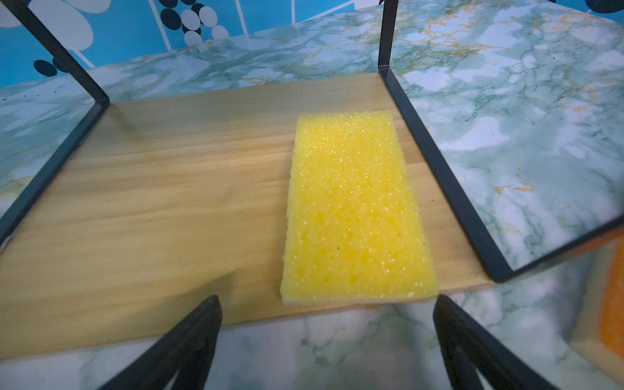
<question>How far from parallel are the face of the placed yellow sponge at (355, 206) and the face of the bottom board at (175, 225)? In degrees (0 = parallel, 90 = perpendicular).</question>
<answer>0 deg.</answer>
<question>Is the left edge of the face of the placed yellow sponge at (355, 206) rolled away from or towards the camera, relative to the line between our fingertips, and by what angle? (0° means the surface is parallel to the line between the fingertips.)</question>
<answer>Away from the camera by 3 deg.</answer>
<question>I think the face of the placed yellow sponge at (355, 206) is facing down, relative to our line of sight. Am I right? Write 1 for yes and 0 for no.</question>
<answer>0</answer>
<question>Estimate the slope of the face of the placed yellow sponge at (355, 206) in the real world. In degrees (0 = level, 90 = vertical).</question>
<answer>0 deg.</answer>
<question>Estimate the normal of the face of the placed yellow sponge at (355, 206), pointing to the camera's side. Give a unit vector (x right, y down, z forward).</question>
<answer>[-0.09, -0.56, -0.82]</answer>
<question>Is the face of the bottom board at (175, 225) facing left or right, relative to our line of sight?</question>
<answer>Left.</answer>
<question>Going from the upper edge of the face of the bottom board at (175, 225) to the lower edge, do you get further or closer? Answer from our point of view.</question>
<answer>Closer.</answer>
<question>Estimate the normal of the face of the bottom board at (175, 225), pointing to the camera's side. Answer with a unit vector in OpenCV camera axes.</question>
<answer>[-0.10, -0.56, -0.82]</answer>
